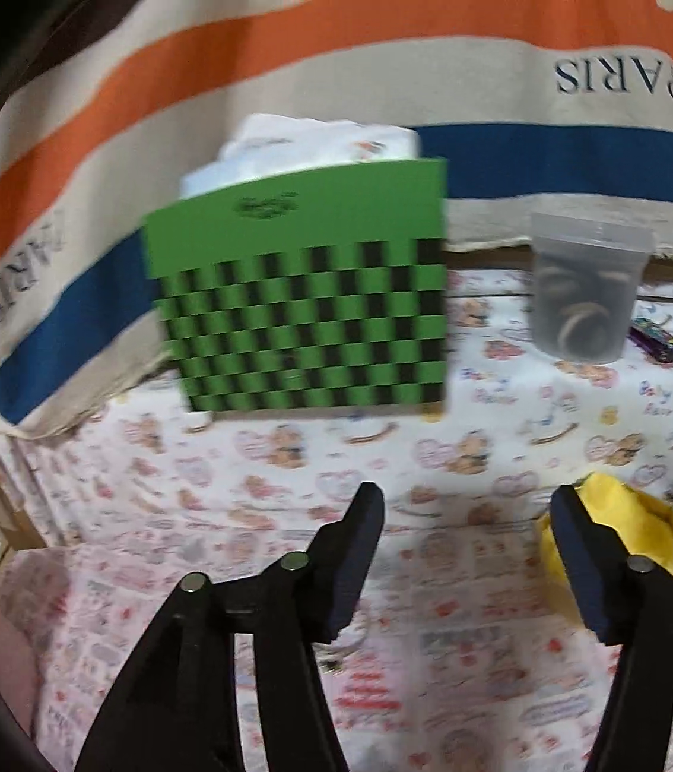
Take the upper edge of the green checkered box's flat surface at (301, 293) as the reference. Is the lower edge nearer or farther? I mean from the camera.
Farther.
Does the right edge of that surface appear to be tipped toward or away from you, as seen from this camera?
Toward.
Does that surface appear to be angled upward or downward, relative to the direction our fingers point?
Down.
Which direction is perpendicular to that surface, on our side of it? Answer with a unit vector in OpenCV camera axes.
[-0.18, 0.50, -0.84]
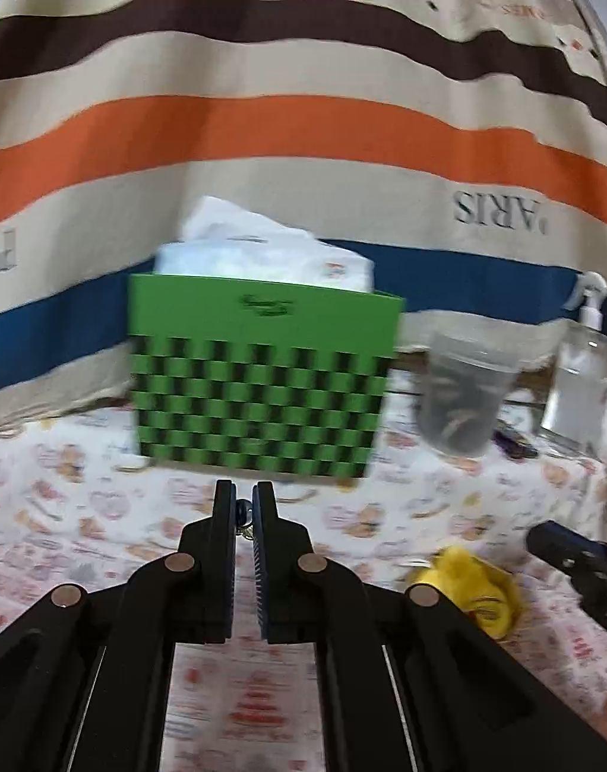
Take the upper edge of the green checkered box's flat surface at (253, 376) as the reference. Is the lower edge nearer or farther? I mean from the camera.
Farther.
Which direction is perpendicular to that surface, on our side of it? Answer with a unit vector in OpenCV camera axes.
[0.08, 0.34, -0.94]
